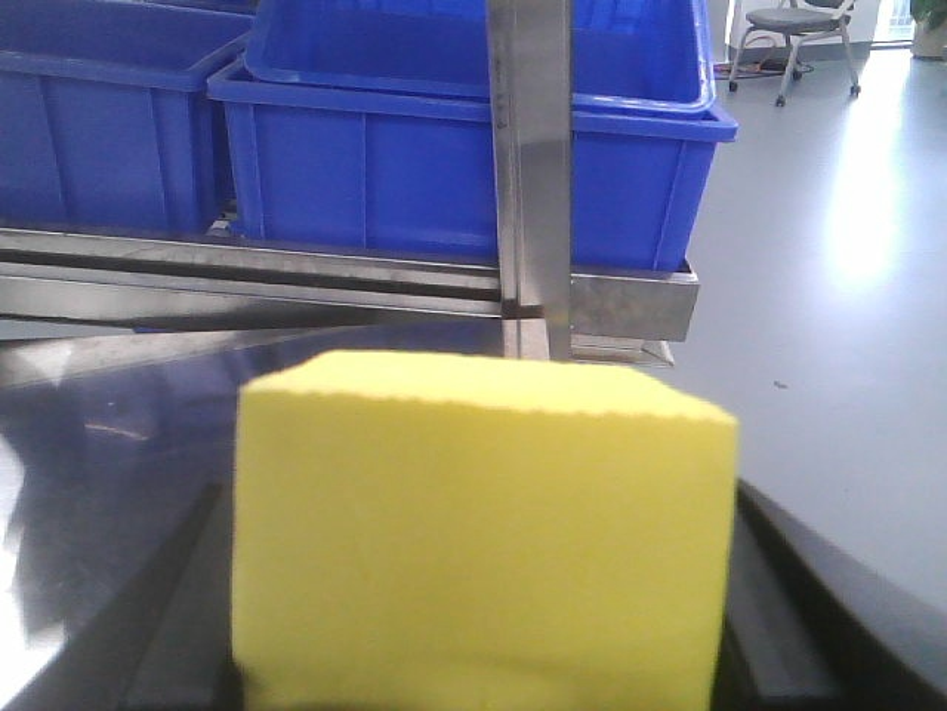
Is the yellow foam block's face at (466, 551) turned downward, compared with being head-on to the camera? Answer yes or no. Yes.
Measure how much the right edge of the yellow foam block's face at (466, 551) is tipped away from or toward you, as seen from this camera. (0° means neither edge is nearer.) 2° toward me.
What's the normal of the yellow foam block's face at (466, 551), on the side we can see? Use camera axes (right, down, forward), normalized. [-0.03, 0.23, -0.97]
